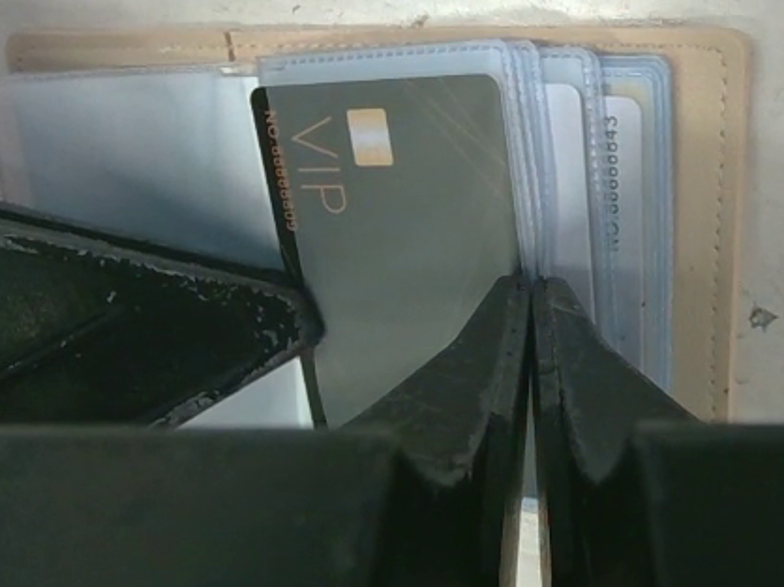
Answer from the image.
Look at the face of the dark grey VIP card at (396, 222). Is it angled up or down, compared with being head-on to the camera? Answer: down
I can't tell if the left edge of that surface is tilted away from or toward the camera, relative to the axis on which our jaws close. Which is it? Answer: away
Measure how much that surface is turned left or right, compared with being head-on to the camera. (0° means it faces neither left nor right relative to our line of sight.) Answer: 27 deg left
